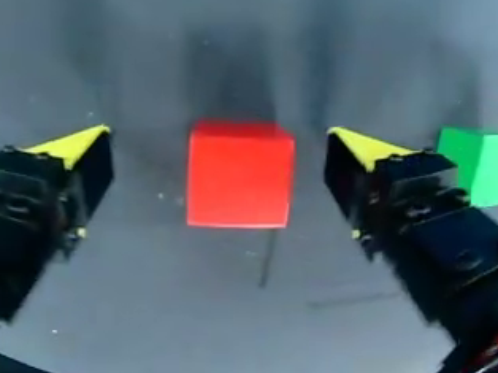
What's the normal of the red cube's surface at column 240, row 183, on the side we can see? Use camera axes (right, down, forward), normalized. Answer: (0.09, 0.35, -0.93)
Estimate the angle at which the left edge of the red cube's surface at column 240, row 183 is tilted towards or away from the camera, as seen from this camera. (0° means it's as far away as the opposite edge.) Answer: Towards by 4°
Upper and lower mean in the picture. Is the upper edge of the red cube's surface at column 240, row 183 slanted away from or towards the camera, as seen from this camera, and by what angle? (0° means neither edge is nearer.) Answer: Towards by 20°
